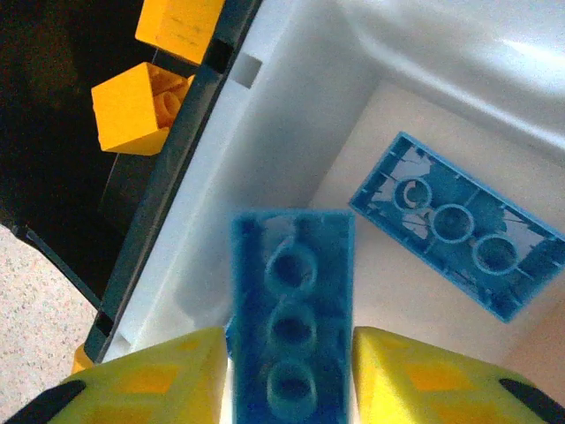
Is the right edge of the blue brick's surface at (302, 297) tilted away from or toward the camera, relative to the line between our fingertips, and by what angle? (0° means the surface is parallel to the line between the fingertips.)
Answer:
1° away from the camera.
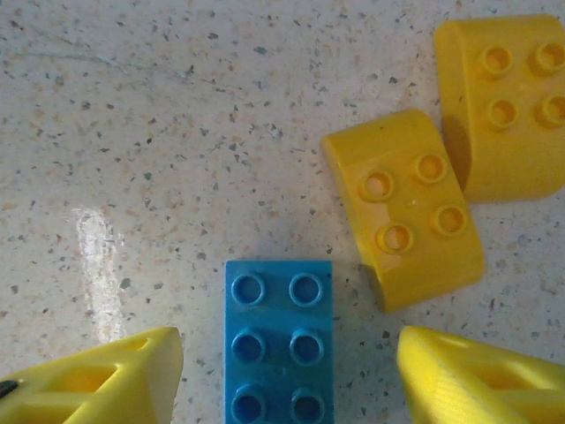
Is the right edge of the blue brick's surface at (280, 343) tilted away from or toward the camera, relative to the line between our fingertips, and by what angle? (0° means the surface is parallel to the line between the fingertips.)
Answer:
1° toward the camera.
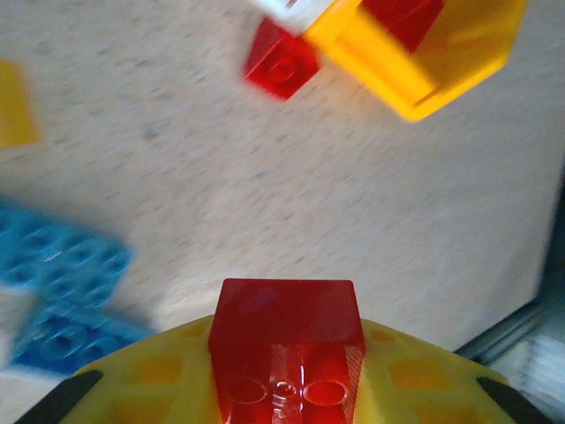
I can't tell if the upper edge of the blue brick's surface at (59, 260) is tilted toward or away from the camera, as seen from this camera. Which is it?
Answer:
Toward the camera.
